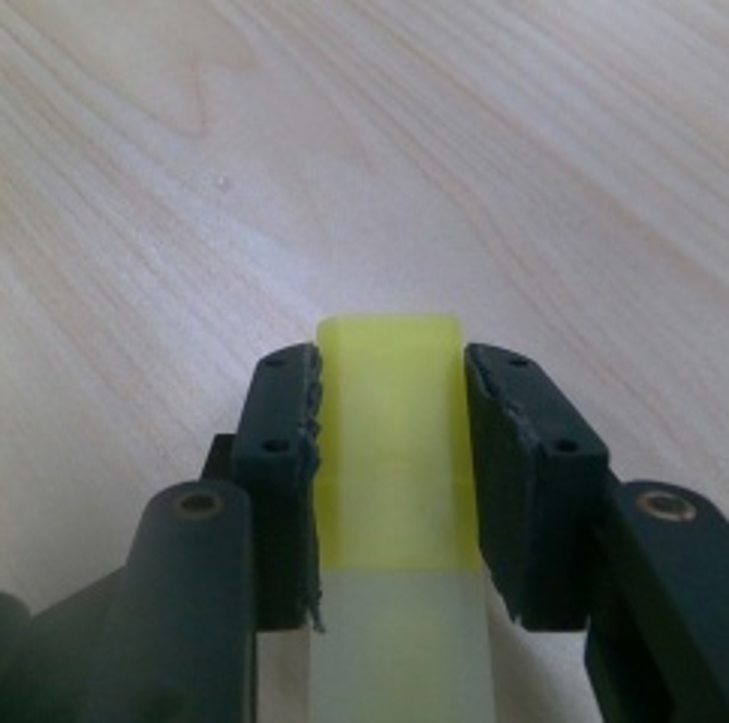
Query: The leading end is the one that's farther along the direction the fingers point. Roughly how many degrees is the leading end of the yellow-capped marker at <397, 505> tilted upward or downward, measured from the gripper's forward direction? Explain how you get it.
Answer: Ends: upper <386, 314>; lower <410, 722>
Axis, lower to upper (right, down, forward): (-0.04, -0.89, 0.45)
Fingers: (-0.05, -0.31, 0.95)
Result: 45 degrees up
